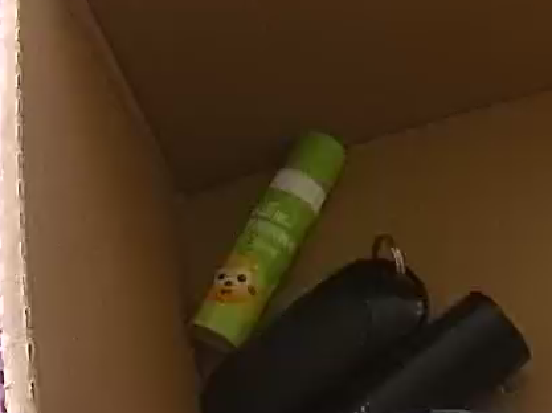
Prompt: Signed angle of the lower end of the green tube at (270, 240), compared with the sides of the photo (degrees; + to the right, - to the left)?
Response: -30

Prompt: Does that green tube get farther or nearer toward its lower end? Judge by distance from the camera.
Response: Nearer

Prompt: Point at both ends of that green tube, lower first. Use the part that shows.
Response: (211, 345) and (331, 137)

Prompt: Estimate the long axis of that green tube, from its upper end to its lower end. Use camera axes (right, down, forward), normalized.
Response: x=-0.46, y=0.78, z=-0.42

